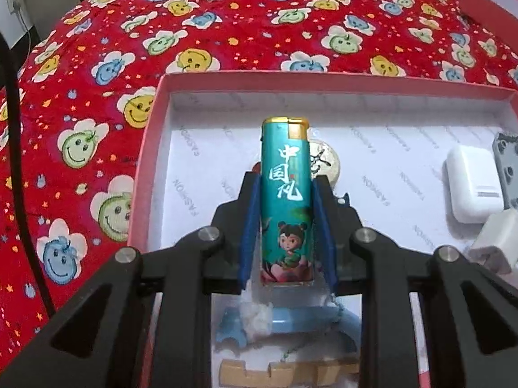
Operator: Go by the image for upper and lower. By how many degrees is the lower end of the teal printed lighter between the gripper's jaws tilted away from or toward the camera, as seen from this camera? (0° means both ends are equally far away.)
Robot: 12 deg toward the camera.
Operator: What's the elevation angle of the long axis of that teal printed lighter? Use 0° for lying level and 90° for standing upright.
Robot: 13 deg.
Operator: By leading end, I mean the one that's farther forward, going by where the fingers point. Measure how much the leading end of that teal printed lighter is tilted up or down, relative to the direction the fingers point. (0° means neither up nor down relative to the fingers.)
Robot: 45 deg up.
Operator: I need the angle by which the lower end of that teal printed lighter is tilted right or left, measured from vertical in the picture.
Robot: 2 deg right.
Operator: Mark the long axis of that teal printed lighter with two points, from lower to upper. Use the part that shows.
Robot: (288, 284) and (282, 116)
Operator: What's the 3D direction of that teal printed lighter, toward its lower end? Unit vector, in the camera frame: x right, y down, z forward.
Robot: x=0.00, y=0.98, z=-0.22
